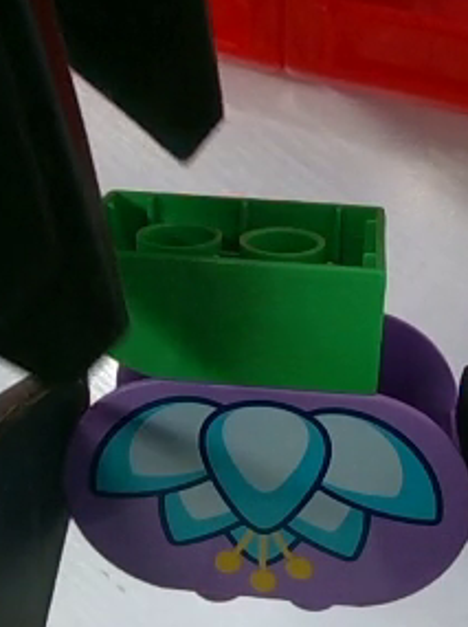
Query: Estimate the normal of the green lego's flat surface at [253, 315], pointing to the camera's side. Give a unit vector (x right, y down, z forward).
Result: (-0.19, 0.42, -0.89)
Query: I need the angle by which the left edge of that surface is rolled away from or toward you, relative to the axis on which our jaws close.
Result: away from me by 6°
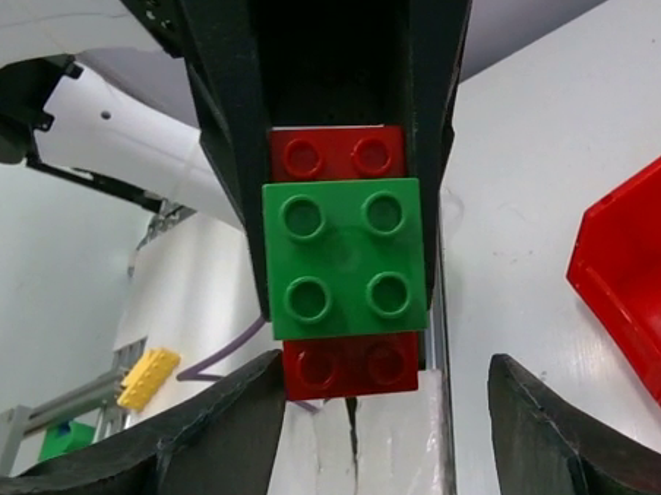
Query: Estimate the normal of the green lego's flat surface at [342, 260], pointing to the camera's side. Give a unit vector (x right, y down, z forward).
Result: (-0.08, -0.08, -0.99)
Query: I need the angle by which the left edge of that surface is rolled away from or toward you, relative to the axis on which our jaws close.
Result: toward me by 4°
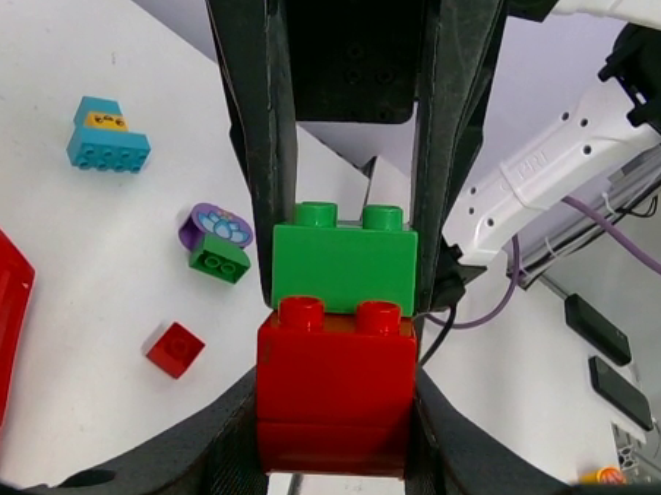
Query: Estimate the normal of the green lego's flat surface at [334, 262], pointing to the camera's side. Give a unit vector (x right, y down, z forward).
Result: (0.02, 0.01, -1.00)
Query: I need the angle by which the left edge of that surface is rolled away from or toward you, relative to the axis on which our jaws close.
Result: toward me by 5°
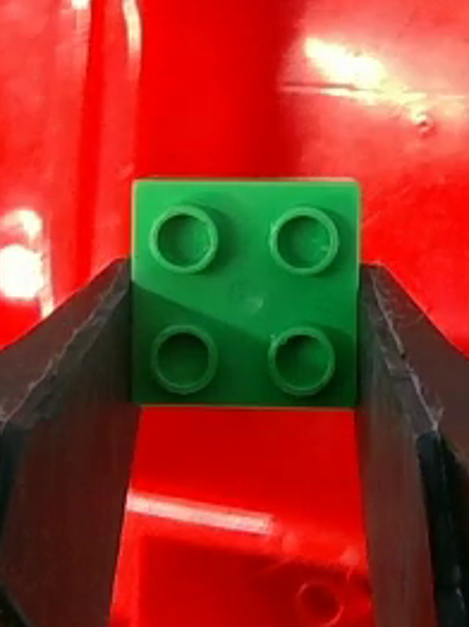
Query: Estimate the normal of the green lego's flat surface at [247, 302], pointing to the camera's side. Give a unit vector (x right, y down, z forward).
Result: (-0.06, 0.04, -1.00)
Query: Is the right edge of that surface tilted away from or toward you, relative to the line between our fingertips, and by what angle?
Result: 0°
